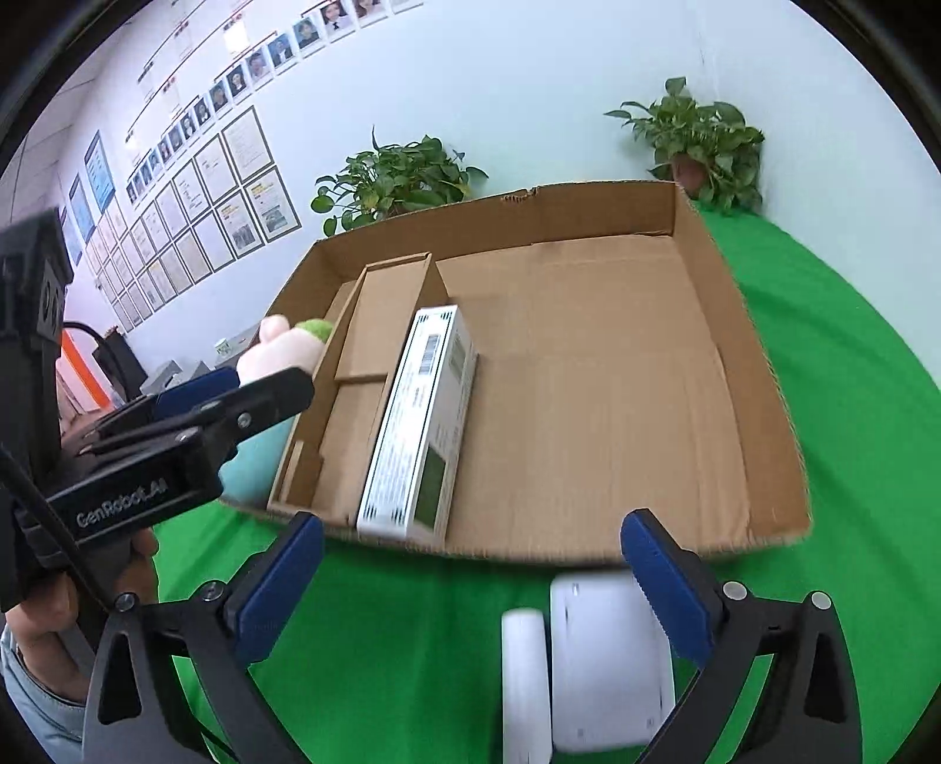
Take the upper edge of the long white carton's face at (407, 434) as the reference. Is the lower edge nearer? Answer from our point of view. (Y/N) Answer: Y
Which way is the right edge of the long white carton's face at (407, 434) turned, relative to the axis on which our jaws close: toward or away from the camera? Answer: Toward.
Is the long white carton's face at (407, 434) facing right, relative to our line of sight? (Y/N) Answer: N
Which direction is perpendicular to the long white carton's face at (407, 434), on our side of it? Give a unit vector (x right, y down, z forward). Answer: (-0.26, -0.57, -0.78)
